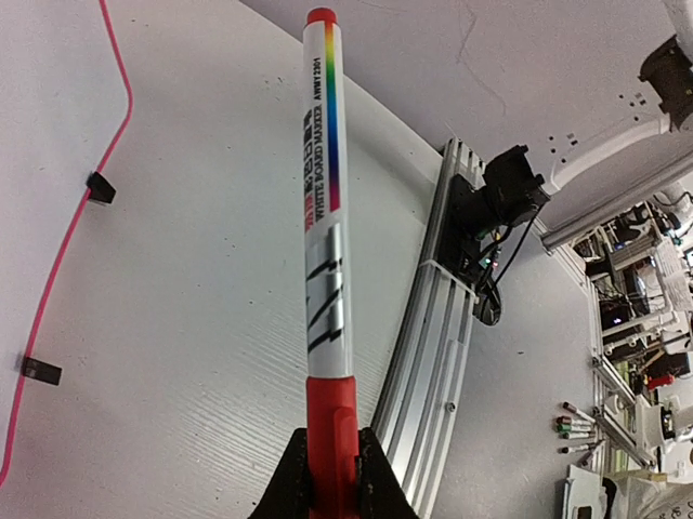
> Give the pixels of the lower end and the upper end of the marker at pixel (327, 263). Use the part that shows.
(336, 518) and (321, 8)
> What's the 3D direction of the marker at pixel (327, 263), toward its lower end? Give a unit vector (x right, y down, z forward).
(0.04, 0.98, -0.22)
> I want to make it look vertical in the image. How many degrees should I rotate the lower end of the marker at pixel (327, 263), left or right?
Turn it left by 2°.
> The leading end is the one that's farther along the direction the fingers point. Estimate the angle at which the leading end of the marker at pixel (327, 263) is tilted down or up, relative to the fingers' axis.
Up by 51°.
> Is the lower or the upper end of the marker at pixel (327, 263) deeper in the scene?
The upper end.
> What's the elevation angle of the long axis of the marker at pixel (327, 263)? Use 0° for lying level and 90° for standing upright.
12°.
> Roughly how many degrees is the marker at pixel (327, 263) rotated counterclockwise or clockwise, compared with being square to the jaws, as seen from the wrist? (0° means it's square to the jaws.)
Counterclockwise by 2°.
